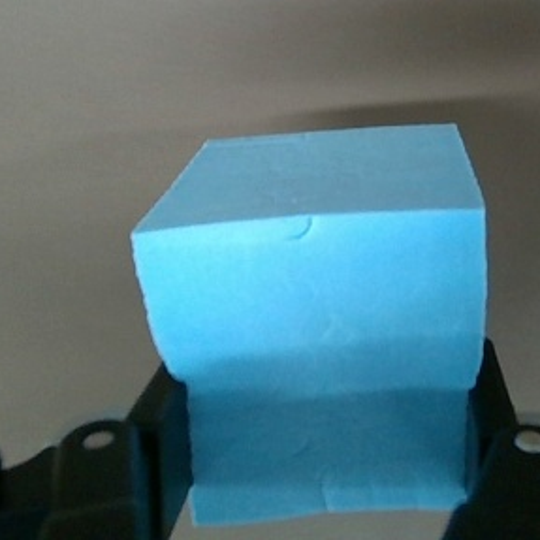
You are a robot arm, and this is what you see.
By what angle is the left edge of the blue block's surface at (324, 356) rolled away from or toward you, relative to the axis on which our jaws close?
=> 1° away from me
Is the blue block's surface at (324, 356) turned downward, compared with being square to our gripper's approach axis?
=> yes
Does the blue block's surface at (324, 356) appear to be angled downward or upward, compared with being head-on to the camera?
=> downward
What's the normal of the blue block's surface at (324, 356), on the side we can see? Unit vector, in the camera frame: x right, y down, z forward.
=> [-0.15, 0.45, -0.88]
